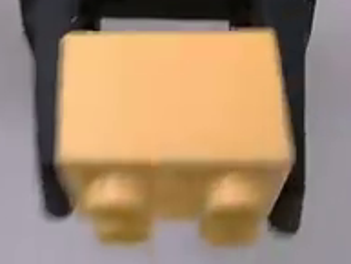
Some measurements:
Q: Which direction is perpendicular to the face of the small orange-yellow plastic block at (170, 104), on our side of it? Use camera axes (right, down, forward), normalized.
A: (0.03, -0.28, -0.96)
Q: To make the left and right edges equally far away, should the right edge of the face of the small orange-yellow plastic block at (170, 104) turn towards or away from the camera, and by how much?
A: Turn it towards the camera by 1°
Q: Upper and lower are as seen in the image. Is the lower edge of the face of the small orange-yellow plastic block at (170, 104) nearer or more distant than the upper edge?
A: Nearer
